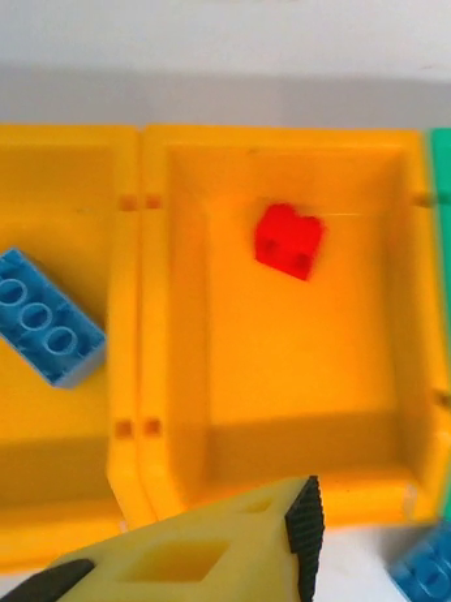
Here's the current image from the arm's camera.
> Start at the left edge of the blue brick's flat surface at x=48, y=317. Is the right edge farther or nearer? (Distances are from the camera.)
Nearer.
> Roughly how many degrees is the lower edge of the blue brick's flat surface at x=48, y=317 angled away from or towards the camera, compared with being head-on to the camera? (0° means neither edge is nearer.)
9 degrees towards.
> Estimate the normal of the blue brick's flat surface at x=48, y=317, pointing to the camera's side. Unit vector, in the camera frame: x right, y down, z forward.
[-0.15, -0.18, -0.97]
